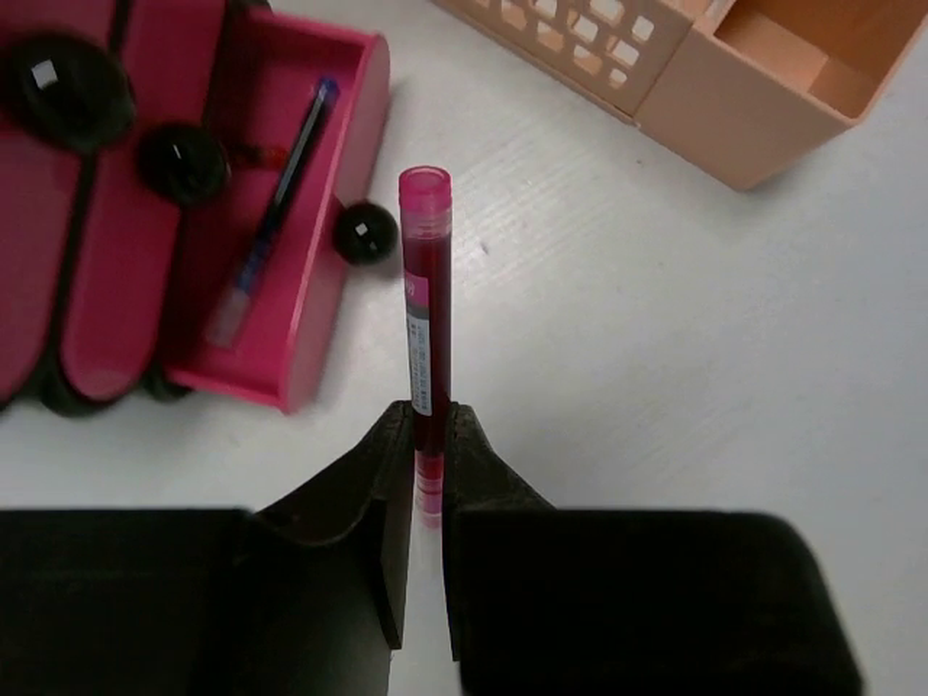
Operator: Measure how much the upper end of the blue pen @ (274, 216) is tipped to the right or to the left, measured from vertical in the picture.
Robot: Right by 23°
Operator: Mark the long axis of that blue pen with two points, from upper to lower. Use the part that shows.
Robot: (333, 80) and (218, 346)
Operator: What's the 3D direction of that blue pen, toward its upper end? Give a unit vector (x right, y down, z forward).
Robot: (0.40, -0.92, 0.00)
